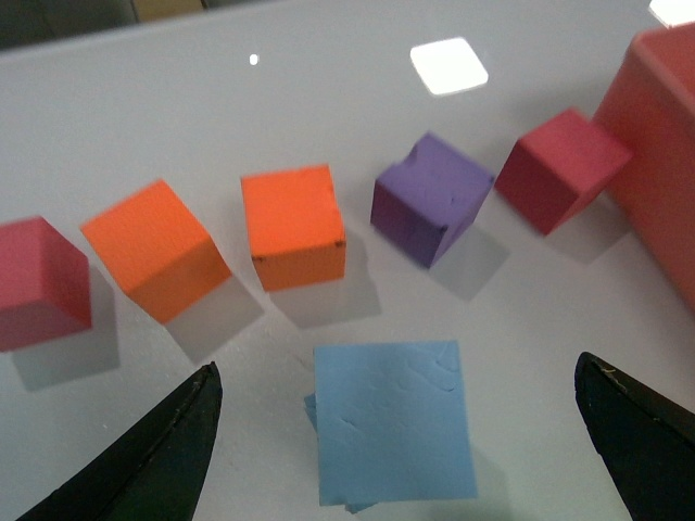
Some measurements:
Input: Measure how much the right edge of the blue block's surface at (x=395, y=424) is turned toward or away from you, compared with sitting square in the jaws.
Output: 0 degrees
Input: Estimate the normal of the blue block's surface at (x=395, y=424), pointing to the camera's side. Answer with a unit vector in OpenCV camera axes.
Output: x=0.02, y=-0.44, z=-0.90
